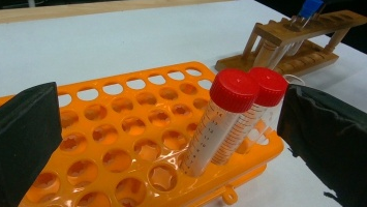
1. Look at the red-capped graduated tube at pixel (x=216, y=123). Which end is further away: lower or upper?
lower
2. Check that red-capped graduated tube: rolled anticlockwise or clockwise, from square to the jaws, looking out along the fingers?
clockwise
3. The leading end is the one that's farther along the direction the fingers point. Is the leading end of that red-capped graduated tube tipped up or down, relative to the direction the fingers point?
down
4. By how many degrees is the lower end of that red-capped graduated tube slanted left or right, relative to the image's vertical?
left by 29°
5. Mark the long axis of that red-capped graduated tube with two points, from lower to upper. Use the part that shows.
(x=187, y=175) and (x=244, y=72)
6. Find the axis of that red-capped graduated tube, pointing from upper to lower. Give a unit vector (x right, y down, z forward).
x=-0.26, y=0.69, z=0.68
